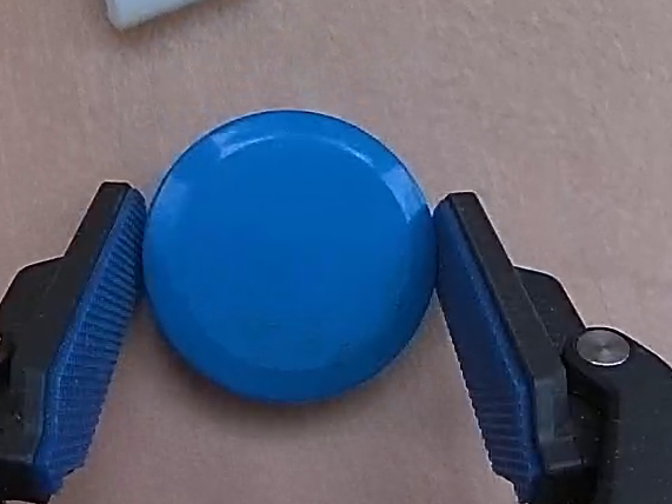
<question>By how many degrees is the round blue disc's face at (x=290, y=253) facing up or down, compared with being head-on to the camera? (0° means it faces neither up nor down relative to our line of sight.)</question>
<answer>2° up</answer>
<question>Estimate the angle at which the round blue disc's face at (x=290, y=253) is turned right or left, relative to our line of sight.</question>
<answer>7° right</answer>
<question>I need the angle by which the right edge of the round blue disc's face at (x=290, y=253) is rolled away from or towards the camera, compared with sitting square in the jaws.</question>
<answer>6° away</answer>
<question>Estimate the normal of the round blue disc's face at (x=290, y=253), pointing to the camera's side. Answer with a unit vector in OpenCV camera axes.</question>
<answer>(0.18, -0.04, -0.98)</answer>
